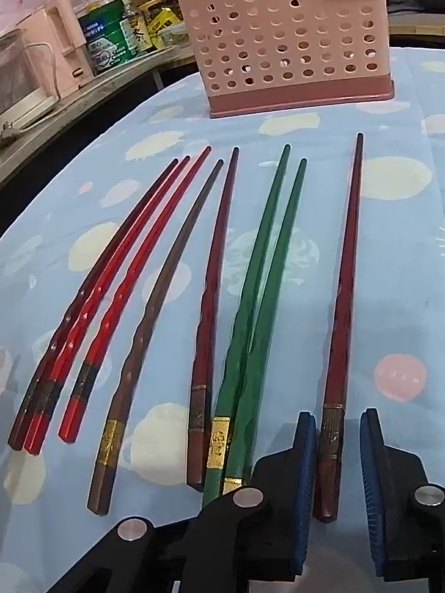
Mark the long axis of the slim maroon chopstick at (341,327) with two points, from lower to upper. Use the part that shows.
(322,521) and (360,133)
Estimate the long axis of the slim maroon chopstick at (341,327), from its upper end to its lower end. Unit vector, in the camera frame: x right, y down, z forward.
x=-0.26, y=0.76, z=-0.59
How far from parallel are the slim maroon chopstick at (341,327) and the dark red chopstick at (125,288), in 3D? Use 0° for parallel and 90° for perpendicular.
1°
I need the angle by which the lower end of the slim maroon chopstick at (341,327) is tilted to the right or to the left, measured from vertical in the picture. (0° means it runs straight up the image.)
5° left
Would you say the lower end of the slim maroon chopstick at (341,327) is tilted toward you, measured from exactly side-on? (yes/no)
yes
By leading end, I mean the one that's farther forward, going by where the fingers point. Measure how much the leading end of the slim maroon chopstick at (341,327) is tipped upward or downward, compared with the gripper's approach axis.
40° up
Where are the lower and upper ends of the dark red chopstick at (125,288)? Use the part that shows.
(64,440) and (210,146)
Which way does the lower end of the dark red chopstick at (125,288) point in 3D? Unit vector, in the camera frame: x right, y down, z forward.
x=-0.26, y=0.77, z=-0.58
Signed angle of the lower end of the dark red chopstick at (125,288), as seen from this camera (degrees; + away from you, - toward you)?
-38
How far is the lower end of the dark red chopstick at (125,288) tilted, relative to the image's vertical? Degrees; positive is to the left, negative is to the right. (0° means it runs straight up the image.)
26
